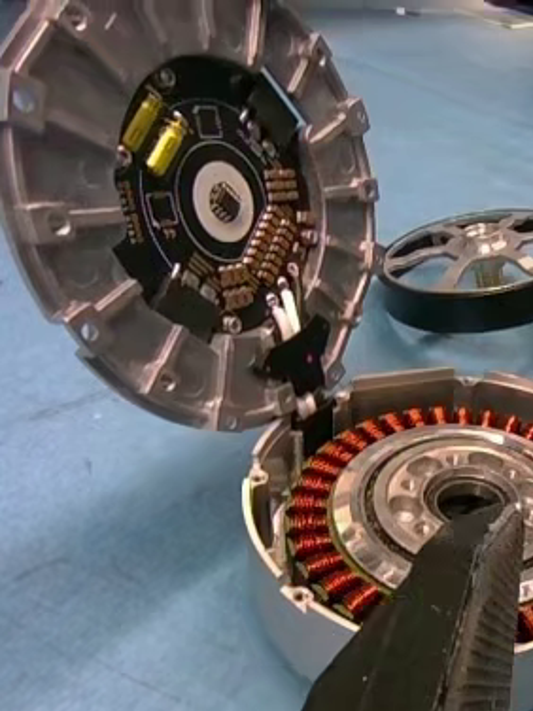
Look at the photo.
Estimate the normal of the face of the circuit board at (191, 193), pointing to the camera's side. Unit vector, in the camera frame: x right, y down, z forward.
x=0.75, y=0.06, z=-0.66
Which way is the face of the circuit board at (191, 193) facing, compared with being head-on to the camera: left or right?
right
